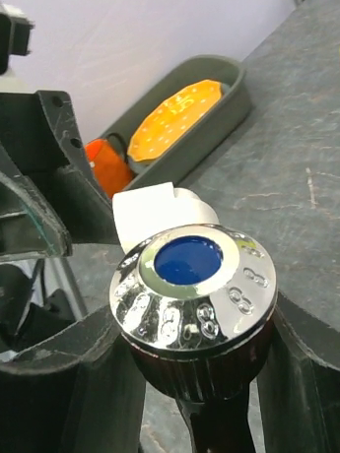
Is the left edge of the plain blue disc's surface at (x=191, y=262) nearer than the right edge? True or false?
False
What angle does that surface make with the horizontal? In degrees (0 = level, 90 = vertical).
24 degrees
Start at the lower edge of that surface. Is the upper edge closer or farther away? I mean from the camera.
Farther away
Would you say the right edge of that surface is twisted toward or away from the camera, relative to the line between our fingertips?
Toward
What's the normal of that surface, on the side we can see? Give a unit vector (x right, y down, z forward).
x=-0.21, y=-0.76, z=-0.61
